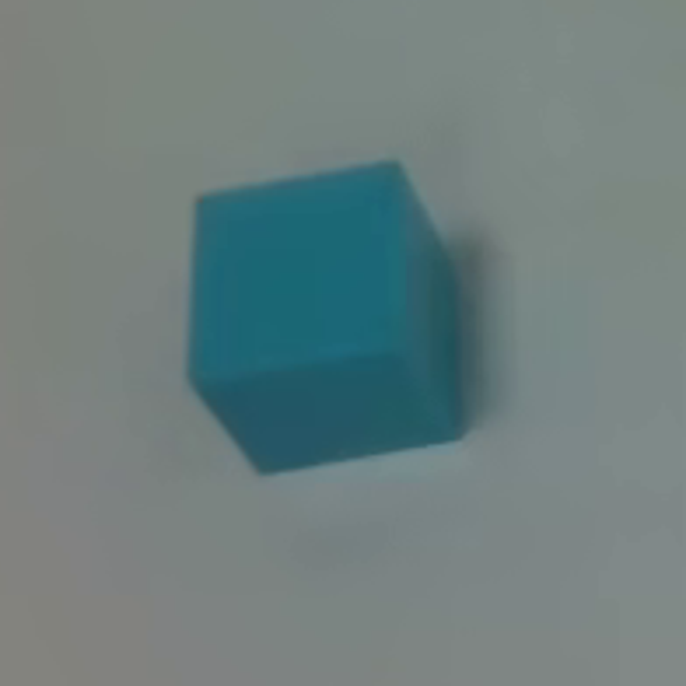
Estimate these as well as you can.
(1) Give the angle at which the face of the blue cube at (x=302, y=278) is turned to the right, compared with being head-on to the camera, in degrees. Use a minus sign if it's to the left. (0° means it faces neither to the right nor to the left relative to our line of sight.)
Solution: -18
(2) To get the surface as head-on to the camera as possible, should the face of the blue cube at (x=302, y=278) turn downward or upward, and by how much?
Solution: Turn it down by 33 degrees.
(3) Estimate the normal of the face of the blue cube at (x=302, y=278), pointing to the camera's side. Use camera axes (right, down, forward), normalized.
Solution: (-0.24, -0.50, -0.83)
